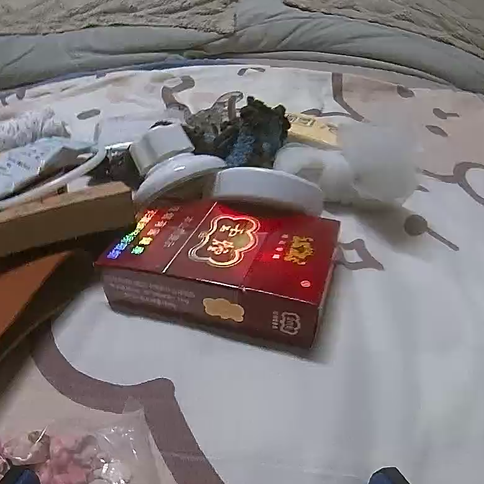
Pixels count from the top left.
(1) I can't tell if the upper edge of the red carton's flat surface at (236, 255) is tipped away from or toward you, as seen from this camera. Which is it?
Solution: Away.
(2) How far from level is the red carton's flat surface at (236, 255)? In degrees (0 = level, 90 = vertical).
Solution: 3 deg.
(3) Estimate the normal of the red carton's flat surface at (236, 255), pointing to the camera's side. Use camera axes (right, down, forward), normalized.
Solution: [-0.03, -0.81, -0.58]
